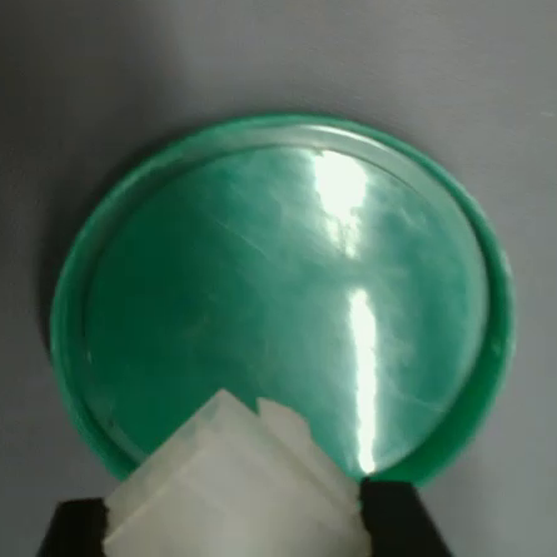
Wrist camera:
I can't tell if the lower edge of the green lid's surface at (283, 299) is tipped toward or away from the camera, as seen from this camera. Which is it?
Away.
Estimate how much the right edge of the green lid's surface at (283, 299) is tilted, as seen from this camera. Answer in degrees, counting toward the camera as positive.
-7
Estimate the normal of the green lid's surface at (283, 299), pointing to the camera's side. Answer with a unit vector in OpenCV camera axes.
x=0.11, y=0.34, z=-0.93
